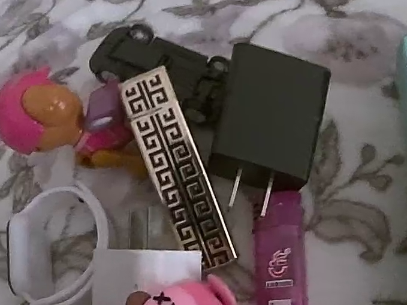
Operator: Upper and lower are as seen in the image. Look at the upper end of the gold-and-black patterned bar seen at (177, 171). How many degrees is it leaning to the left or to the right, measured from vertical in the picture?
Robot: To the left by 22 degrees.
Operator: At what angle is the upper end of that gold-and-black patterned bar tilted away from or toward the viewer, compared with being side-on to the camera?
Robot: Away from the viewer by 2 degrees.
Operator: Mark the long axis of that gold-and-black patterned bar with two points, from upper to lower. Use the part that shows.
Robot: (137, 75) and (216, 268)
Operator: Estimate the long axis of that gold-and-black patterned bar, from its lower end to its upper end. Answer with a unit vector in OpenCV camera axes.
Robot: x=-0.38, y=-0.92, z=0.06
